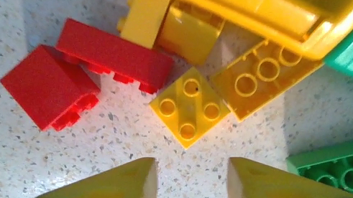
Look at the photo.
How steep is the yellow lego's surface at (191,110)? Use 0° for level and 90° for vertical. 6°
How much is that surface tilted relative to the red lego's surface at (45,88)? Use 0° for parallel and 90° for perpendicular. 5°
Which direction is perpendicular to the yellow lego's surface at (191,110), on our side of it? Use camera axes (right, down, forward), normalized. (-0.03, -0.01, -1.00)
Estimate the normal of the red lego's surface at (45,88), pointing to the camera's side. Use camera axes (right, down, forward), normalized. (-0.04, 0.08, -1.00)
